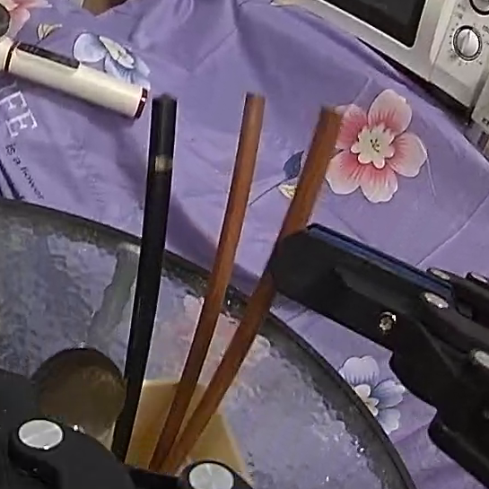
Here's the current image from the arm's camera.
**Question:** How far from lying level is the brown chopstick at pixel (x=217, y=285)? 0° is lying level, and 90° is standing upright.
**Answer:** 64°.

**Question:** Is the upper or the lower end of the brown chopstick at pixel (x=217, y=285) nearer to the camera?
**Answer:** The upper end.

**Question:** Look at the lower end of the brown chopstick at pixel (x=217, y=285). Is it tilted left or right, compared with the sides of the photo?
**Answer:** Left.

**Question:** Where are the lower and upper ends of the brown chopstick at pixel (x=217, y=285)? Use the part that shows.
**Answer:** (x=155, y=469) and (x=256, y=94)

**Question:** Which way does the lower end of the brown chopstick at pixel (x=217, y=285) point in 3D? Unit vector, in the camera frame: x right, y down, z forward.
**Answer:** (-0.23, 0.96, 0.12)

